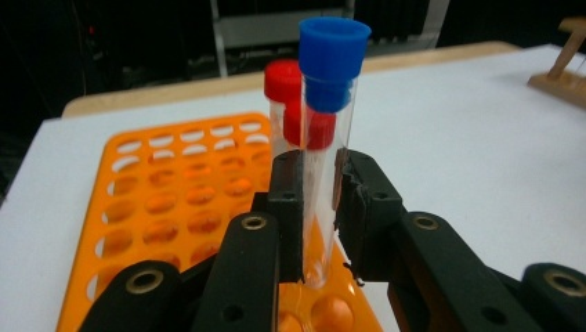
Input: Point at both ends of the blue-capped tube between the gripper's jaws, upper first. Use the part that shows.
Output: (332, 17) and (314, 287)
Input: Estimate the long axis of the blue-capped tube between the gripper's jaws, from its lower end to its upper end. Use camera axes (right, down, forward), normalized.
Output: x=0.00, y=-0.81, z=-0.59
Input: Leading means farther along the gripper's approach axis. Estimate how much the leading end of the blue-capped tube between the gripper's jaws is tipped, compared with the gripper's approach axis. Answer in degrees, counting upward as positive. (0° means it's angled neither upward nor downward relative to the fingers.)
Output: -72
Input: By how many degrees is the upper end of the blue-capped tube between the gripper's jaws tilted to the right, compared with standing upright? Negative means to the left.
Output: -2
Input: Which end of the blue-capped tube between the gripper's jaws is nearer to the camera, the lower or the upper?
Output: Upper.
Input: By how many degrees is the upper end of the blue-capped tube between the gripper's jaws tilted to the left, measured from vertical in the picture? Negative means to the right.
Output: -4
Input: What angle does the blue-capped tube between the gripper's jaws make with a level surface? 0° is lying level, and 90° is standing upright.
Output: 86 degrees.
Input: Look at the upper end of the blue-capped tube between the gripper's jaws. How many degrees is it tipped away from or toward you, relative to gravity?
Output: 4 degrees away.
